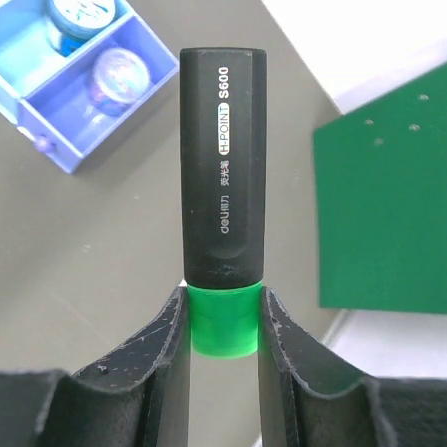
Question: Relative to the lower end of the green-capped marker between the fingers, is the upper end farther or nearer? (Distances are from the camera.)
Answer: Nearer.

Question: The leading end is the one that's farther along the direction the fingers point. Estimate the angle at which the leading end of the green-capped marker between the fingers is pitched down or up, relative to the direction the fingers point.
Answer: Up by 59°.

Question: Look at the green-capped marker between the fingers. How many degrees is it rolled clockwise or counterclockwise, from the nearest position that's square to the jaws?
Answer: 0°.

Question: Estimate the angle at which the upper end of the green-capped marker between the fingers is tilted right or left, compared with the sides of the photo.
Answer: 0°.

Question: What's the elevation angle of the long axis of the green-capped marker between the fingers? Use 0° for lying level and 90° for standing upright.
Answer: 21°.

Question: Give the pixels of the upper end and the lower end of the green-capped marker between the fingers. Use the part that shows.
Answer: (224, 48) and (225, 357)

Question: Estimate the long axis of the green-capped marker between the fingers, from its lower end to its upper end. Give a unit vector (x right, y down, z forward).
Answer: (0.00, -0.96, -0.28)

